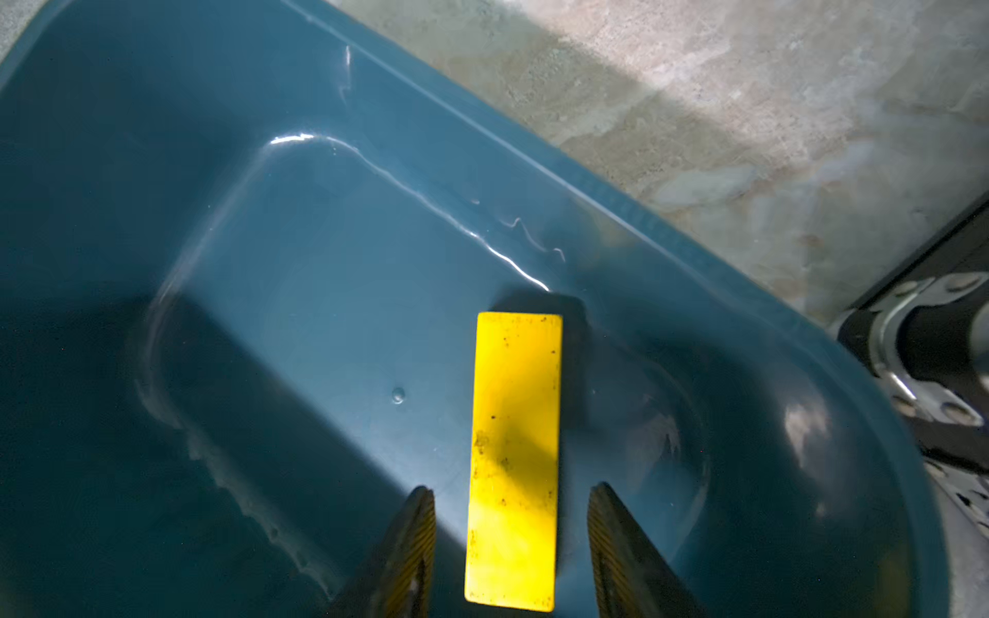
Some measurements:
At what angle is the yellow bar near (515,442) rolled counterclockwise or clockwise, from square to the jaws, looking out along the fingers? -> clockwise by 4 degrees
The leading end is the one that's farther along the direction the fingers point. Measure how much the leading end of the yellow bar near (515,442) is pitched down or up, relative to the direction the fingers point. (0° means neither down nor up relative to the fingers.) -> up by 60 degrees
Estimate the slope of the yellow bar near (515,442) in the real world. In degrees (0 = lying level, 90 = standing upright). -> 2 degrees
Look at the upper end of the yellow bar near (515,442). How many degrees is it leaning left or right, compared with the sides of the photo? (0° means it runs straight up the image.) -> right by 3 degrees
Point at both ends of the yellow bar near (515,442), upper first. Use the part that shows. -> (522,313) and (505,607)
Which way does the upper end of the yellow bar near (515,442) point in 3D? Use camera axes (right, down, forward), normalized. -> [0.07, -1.00, 0.05]
